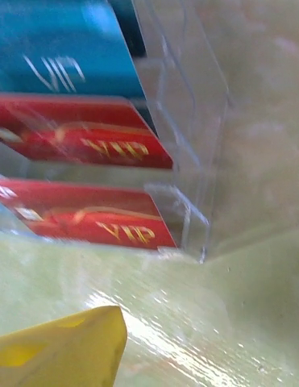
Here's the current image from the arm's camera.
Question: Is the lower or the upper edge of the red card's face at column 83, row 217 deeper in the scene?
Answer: The lower edge

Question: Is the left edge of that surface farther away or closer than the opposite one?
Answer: Farther away

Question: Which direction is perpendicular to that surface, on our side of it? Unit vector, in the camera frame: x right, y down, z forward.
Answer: x=-0.34, y=0.78, z=-0.52

